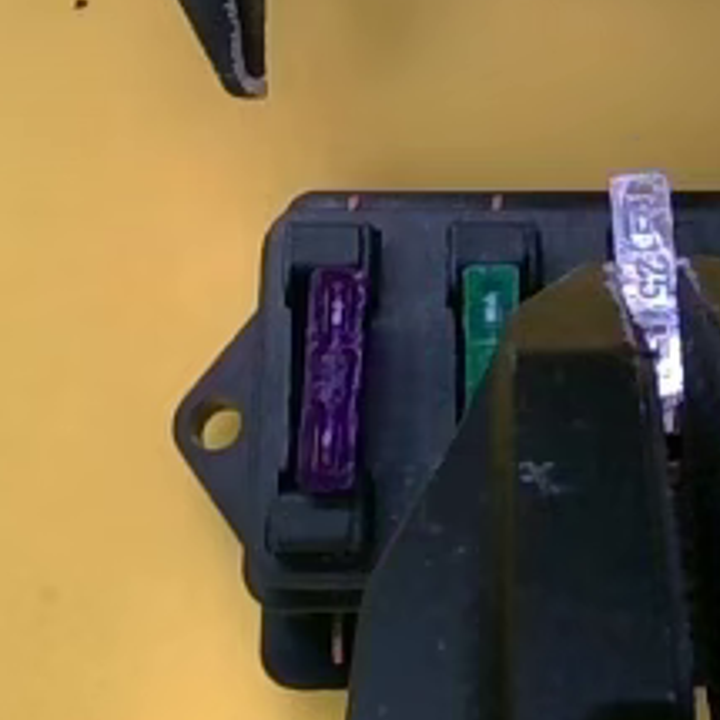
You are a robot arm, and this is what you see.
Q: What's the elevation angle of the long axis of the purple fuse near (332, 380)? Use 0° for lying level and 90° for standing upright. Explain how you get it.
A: Ends: upper (341, 268); lower (323, 494)
Axis, lower to upper (right, down, forward): x=0.06, y=-0.96, z=0.27
Up: x=-0.11, y=-0.22, z=-0.97
Result: 4 deg.
